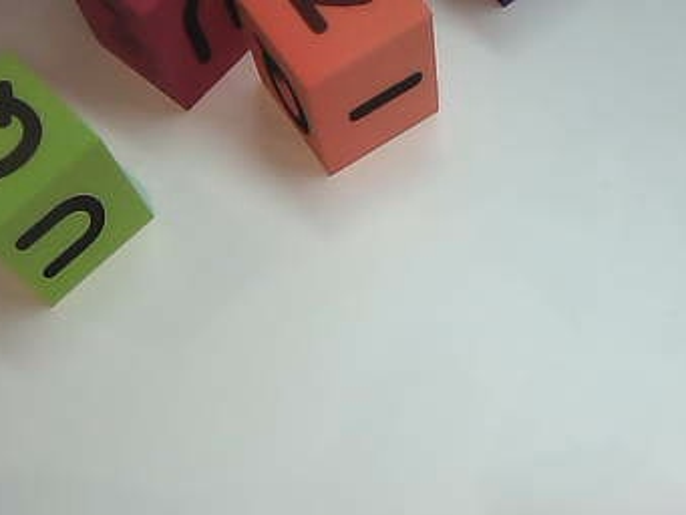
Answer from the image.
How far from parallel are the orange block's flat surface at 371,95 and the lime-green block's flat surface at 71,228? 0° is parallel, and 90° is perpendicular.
15 degrees

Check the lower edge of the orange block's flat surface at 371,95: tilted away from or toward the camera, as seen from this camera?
away from the camera

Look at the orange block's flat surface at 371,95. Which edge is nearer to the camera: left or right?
the left edge

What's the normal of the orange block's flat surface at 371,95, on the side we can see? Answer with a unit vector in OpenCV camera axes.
[0.48, 0.75, -0.45]

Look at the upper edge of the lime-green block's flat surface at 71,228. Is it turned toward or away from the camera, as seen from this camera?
toward the camera

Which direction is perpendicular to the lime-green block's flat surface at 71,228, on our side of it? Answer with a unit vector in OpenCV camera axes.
[0.68, 0.60, -0.42]

